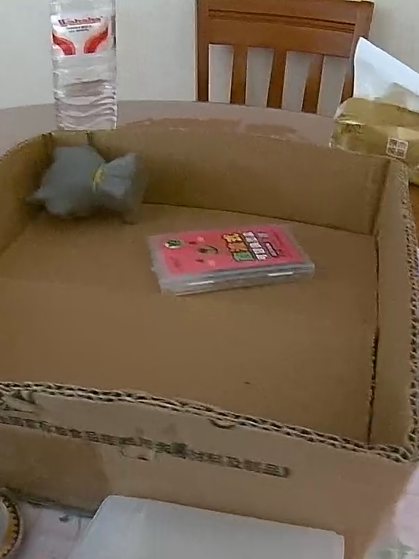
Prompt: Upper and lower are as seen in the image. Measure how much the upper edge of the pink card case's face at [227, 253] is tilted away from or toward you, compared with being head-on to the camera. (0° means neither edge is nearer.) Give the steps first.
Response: Normal (right, down, forward): (0.00, -0.82, -0.58)
Result: 58° away from me

